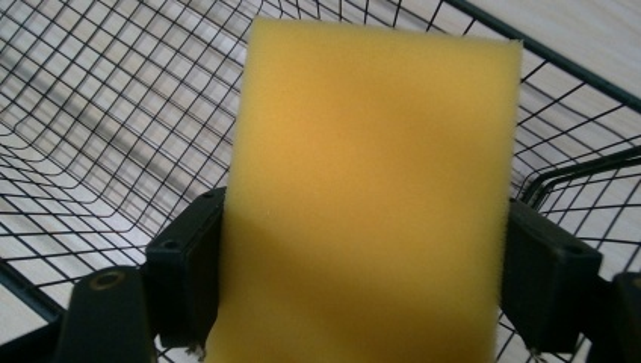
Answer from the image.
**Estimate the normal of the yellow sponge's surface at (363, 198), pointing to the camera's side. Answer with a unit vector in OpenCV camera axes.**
(-0.04, 0.01, -1.00)

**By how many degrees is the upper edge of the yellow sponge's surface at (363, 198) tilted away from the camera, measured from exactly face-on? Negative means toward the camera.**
-3

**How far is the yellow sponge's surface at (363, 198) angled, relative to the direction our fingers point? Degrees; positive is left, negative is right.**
3

